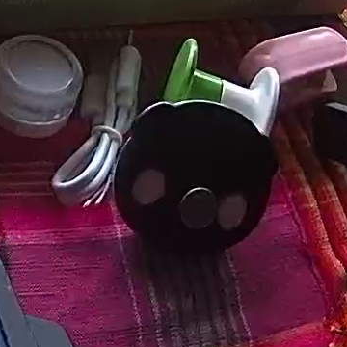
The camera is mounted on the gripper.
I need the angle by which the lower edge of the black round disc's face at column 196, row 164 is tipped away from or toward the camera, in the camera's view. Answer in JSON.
{"direction": "away", "degrees": 15}
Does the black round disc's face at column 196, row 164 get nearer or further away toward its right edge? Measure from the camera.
further away
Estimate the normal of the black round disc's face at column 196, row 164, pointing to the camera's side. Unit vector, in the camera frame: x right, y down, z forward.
(0.25, 0.26, -0.93)
